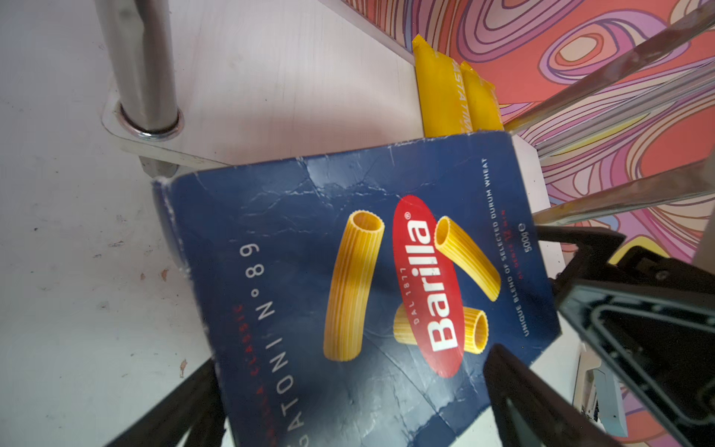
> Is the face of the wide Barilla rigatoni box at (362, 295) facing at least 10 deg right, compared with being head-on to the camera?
yes
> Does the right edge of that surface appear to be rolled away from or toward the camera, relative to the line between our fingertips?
away
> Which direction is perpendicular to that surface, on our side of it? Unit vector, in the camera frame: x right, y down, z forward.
x=0.48, y=-0.12, z=-0.87
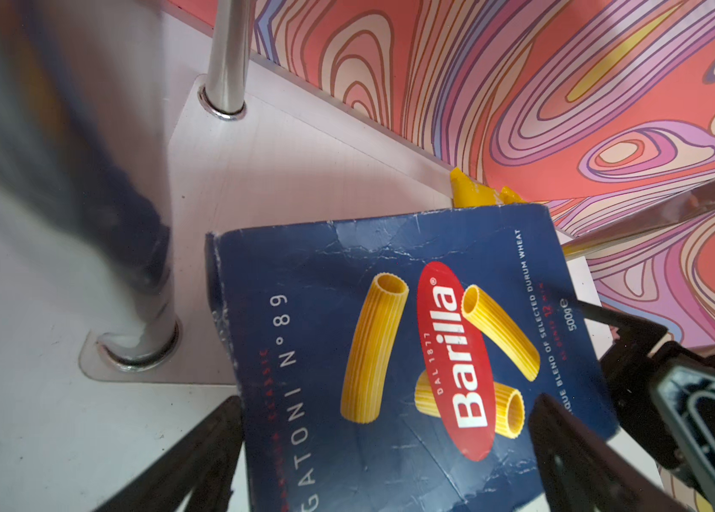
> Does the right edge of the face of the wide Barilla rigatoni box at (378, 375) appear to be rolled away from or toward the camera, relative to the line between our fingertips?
away
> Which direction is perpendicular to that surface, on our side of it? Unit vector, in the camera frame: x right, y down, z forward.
x=0.34, y=-0.33, z=-0.88
